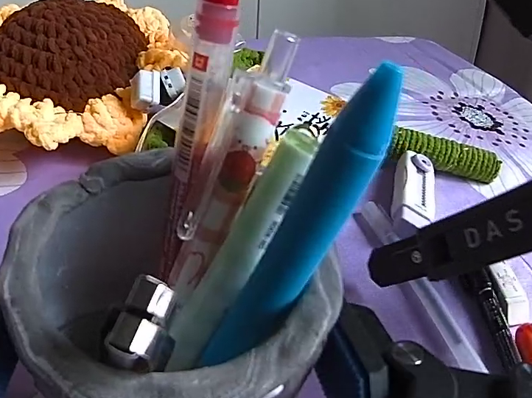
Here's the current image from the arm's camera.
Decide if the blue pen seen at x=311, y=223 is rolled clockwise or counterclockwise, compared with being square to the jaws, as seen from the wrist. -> Clockwise
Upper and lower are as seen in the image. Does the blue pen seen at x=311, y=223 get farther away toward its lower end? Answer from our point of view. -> Yes
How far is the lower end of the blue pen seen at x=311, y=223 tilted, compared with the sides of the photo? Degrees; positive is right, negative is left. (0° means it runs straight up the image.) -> -31
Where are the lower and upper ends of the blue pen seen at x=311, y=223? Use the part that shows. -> x=212, y=373 and x=395, y=64
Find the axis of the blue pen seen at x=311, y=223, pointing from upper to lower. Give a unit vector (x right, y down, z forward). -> (-0.42, 0.80, 0.42)
